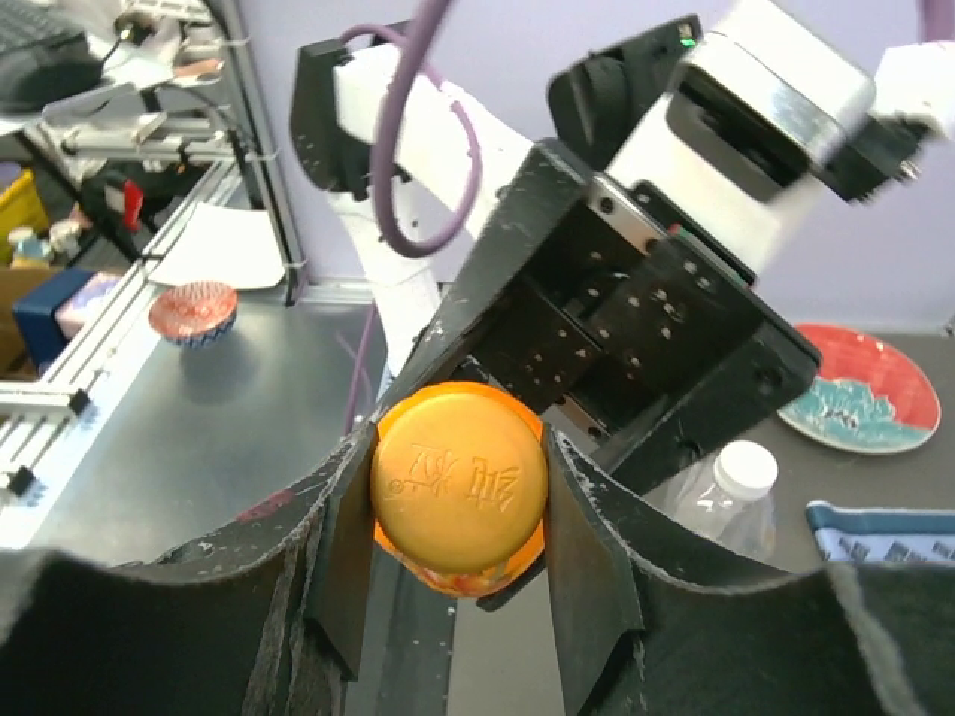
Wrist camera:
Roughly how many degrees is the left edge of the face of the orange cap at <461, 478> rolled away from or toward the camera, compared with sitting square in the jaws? away by 1°
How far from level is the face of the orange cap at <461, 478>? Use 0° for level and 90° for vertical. 34°
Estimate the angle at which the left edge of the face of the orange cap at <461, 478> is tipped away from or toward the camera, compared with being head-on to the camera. away by 1°
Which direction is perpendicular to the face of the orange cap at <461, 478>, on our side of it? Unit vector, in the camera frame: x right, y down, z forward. x=0.00, y=-0.17, z=-0.99
